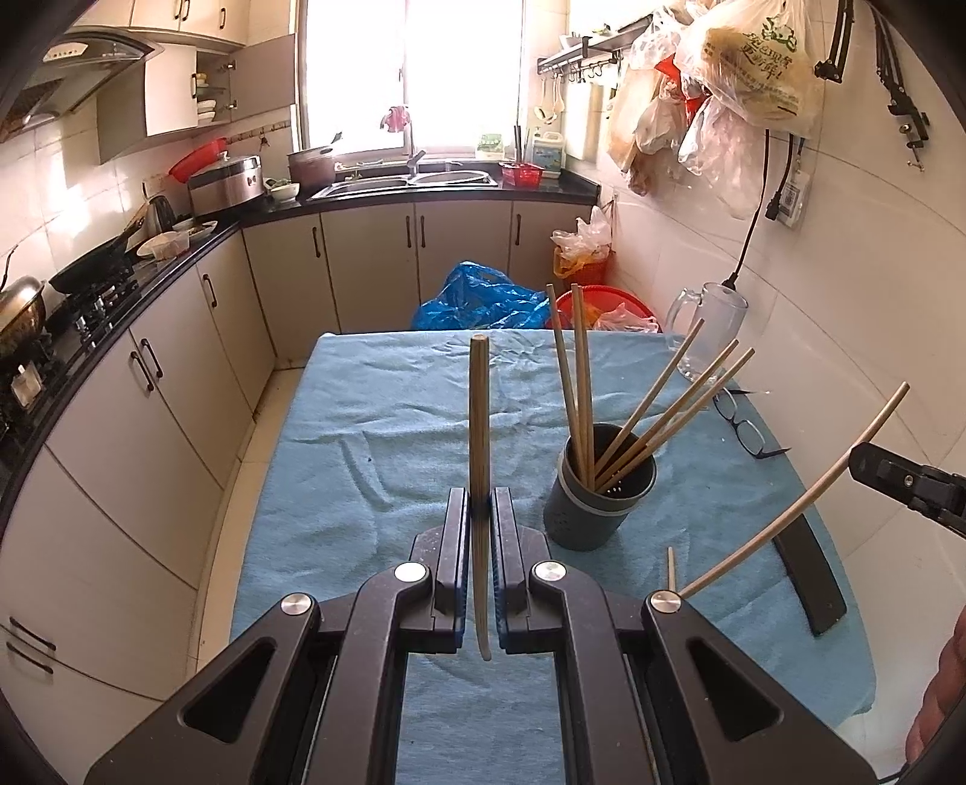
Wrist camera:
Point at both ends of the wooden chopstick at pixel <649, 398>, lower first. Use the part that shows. <591, 475> and <701, 318>
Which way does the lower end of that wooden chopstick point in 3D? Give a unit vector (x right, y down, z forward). [-0.52, 0.81, 0.28]
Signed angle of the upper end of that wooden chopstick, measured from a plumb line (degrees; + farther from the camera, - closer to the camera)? 34
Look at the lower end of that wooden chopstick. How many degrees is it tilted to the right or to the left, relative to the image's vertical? Left by 35 degrees.
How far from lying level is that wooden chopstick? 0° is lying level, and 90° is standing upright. 55 degrees.
